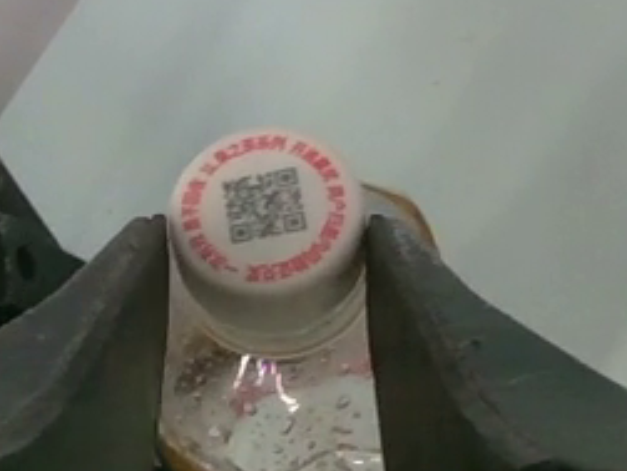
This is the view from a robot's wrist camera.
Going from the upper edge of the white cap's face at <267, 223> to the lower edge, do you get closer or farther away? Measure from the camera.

Closer.

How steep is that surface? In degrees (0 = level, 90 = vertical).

32 degrees.

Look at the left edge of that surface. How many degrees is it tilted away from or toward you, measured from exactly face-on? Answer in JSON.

{"direction": "away", "degrees": 7}

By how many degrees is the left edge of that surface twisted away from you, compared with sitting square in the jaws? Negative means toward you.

5

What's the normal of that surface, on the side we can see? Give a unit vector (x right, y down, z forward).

[-0.06, -0.43, -0.90]

